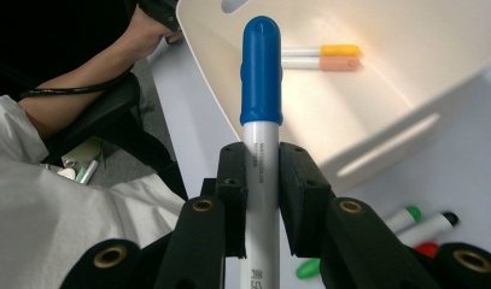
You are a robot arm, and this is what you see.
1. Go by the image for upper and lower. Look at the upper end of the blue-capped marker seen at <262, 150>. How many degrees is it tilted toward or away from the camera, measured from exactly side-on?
9 deg away from the camera
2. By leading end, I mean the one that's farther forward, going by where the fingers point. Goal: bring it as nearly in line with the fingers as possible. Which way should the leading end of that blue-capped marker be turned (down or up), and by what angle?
turn it 64 deg down
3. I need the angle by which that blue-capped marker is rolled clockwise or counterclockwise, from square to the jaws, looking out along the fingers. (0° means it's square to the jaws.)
0 deg
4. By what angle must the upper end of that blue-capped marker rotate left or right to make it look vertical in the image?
turn it 1 deg right
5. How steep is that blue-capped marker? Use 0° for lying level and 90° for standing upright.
8 deg
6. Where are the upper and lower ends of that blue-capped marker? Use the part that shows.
<260, 16> and <263, 288>
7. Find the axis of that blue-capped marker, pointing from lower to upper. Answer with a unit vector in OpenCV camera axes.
(0.00, -0.99, 0.14)
